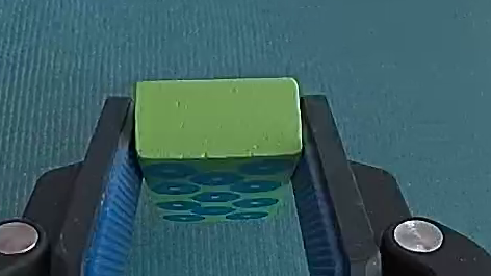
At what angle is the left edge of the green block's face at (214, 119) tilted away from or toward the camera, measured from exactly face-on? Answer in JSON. {"direction": "away", "degrees": 3}
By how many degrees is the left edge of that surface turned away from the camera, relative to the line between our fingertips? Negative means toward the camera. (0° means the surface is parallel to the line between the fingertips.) 3
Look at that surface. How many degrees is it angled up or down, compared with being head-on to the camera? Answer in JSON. {"direction": "up", "degrees": 22}
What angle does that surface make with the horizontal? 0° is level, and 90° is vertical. 16 deg
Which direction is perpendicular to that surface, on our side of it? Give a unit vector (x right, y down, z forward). x=0.00, y=-0.34, z=-0.94
